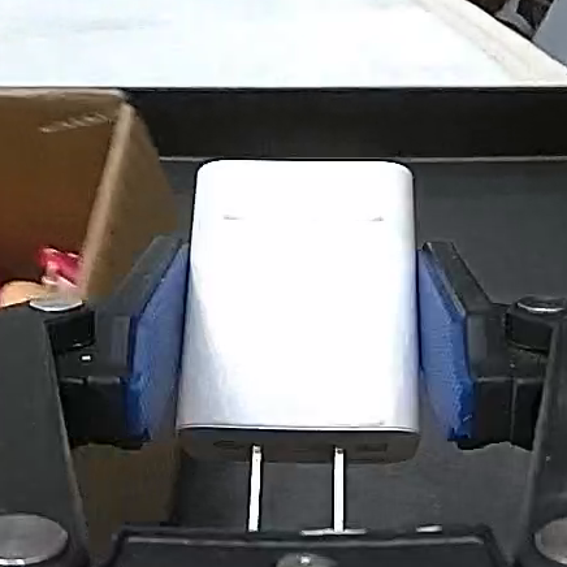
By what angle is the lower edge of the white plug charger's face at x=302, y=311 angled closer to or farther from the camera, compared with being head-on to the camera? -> Closer to the camera by 23 degrees.
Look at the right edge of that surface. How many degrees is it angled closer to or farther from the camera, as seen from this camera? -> Closer to the camera by 3 degrees.
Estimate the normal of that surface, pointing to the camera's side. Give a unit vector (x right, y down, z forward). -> (-0.06, -0.42, -0.91)
